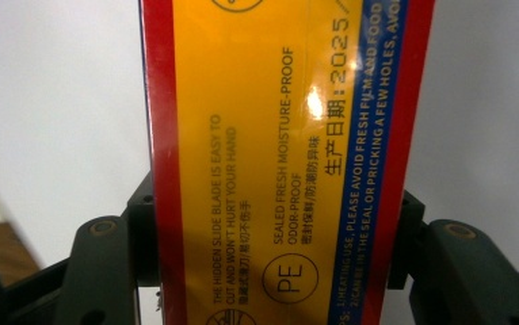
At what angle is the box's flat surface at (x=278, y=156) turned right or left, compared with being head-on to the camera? Right by 7°.
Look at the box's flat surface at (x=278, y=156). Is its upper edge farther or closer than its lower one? Closer.
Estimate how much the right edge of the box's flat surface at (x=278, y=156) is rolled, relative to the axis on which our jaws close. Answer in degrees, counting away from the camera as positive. -2
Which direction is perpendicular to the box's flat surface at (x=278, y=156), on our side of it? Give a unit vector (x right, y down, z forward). (0.06, 0.27, -0.96)
